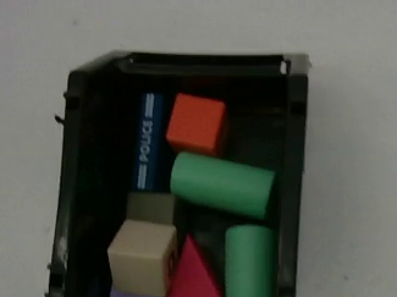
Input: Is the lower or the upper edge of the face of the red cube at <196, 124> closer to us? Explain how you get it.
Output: Normal (right, down, forward): x=-0.14, y=-0.43, z=-0.89
Result: the lower edge
